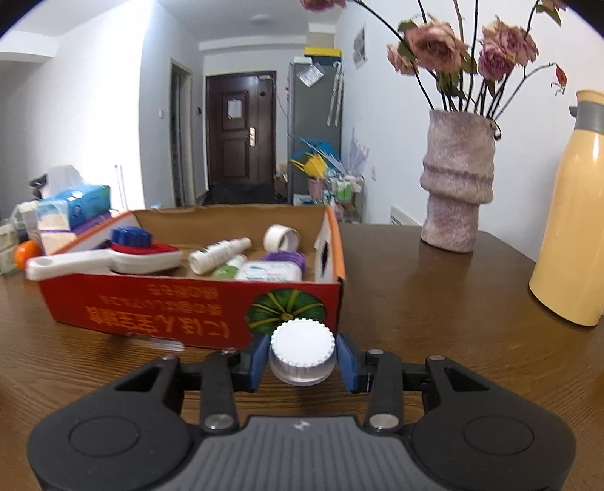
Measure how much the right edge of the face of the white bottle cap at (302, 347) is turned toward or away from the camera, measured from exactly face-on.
away by 1°
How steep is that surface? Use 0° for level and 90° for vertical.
7°
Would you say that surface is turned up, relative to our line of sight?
yep
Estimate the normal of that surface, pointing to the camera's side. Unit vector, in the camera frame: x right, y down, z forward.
x=0.01, y=-0.88, z=-0.48
